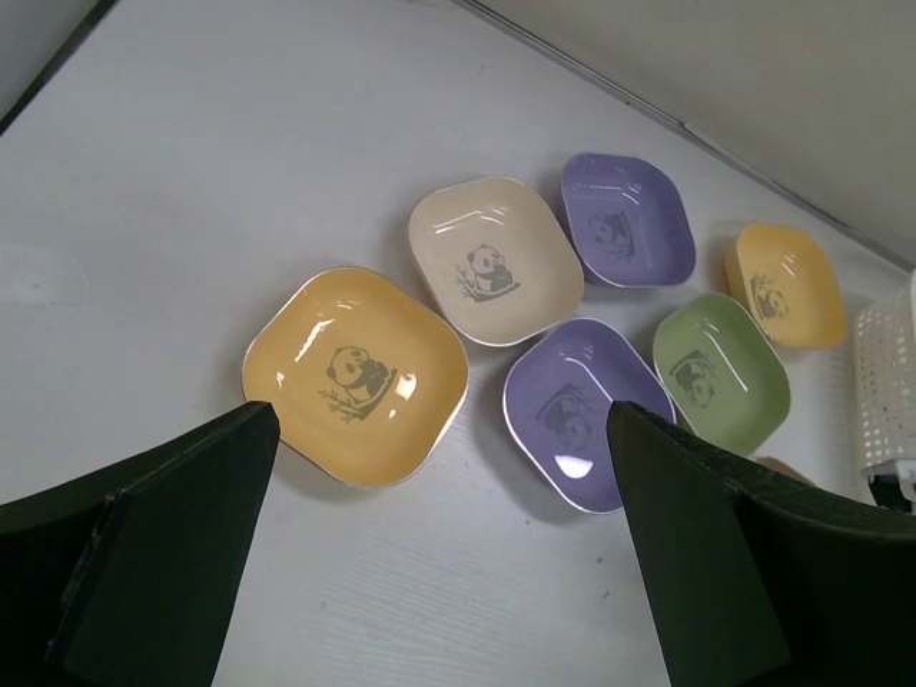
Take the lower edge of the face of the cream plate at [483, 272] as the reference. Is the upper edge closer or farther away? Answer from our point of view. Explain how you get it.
Normal (right, down, forward): (0.32, -0.31, -0.89)
Result: Farther away
